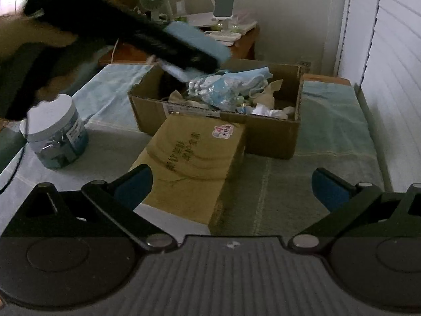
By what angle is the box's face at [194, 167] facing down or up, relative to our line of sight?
up by 40 degrees
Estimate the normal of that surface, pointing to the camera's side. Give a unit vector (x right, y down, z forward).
[-0.05, -0.67, -0.74]
